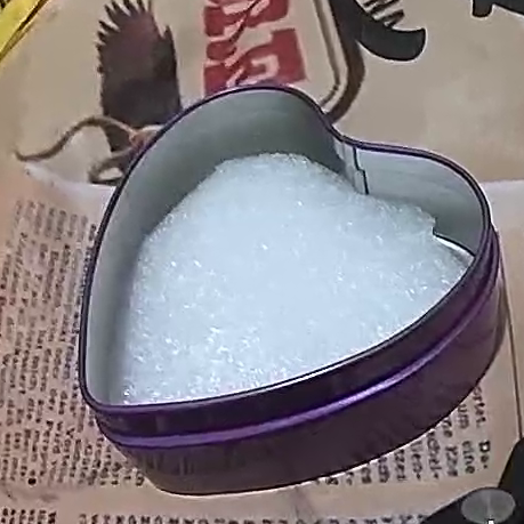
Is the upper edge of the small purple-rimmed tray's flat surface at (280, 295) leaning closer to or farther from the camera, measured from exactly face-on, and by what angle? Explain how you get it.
Normal (right, down, forward): (-0.30, -0.64, -0.71)
Result: 39° farther
